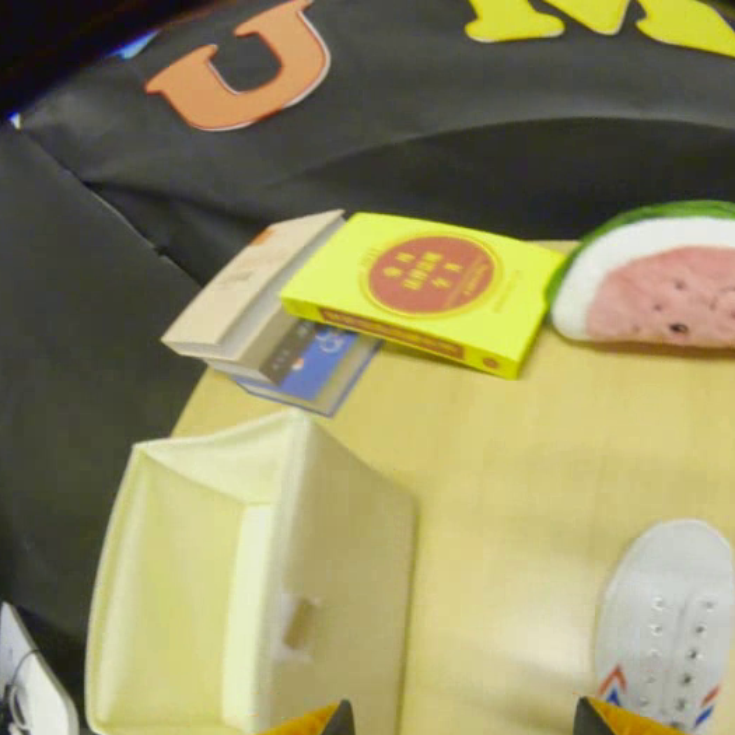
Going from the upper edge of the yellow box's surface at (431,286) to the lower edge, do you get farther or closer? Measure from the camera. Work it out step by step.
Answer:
Normal (right, down, forward): (-0.23, -0.50, -0.83)
Result: closer
